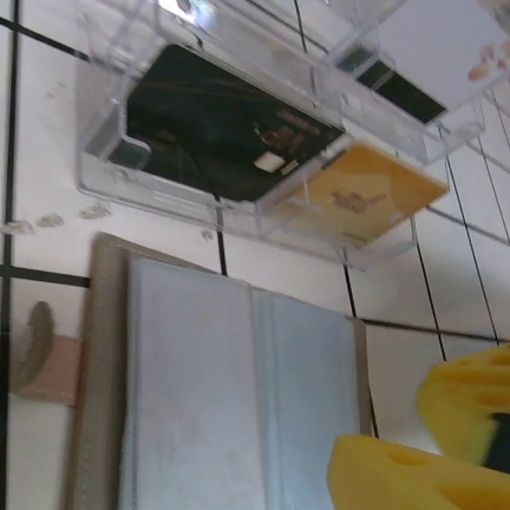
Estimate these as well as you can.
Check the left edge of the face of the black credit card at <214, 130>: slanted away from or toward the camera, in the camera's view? toward
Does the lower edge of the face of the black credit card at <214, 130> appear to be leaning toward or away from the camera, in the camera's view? away
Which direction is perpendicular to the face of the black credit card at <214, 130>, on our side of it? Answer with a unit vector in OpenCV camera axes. x=0.26, y=0.86, z=-0.44
